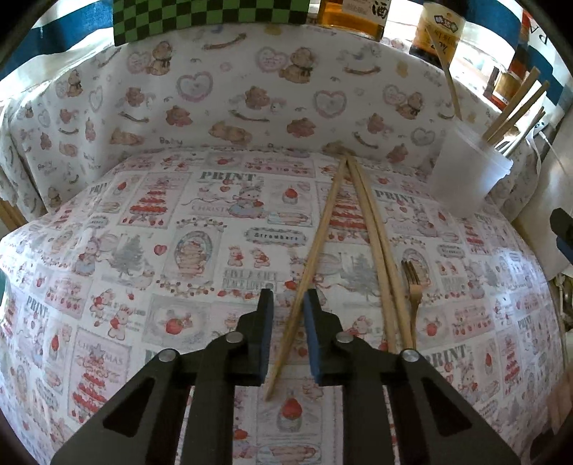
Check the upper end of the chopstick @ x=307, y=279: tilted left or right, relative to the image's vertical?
right

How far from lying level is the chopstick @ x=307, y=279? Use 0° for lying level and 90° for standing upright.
0°

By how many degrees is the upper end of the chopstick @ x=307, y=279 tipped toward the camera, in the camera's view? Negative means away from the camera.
-43

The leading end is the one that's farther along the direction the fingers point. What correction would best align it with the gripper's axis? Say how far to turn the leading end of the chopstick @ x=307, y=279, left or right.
turn it 22° left

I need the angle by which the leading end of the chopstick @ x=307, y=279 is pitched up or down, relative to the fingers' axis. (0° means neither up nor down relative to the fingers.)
36° up

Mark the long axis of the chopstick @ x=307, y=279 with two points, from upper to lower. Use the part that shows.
x=342, y=155 and x=264, y=399

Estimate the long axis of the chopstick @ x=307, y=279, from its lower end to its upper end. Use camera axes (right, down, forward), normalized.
x=0.31, y=-0.72, z=0.62

